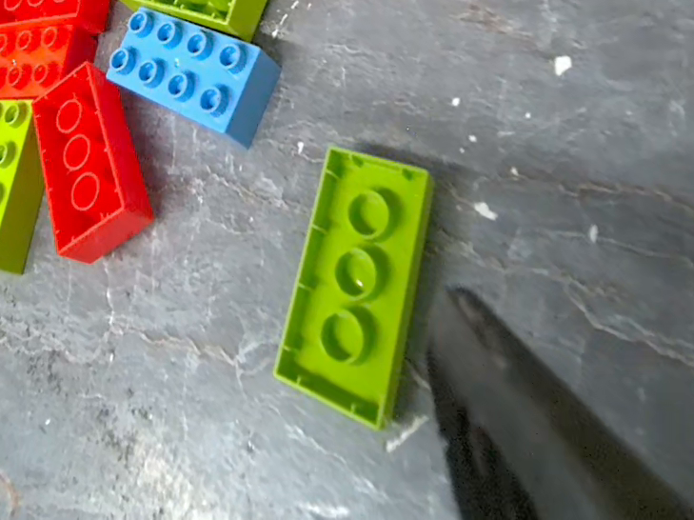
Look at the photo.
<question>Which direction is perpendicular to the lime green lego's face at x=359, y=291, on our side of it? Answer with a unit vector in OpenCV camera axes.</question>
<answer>(-0.32, -0.14, -0.94)</answer>
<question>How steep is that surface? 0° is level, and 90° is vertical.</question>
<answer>0 deg</answer>
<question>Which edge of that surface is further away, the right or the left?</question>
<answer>left</answer>
